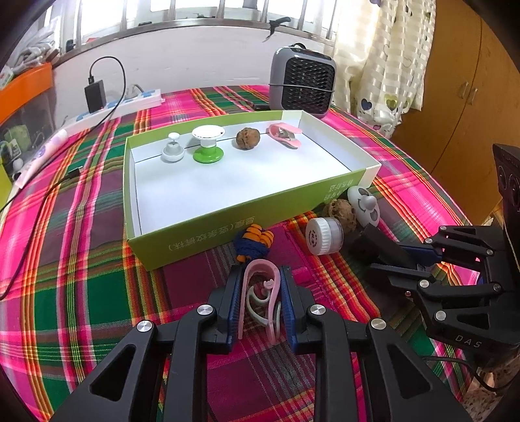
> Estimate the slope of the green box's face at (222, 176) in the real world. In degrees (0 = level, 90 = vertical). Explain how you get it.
Normal (right, down, forward): [0.12, -0.67, -0.74]
Up: [0.12, -0.67, -0.73]
Result: 1 deg
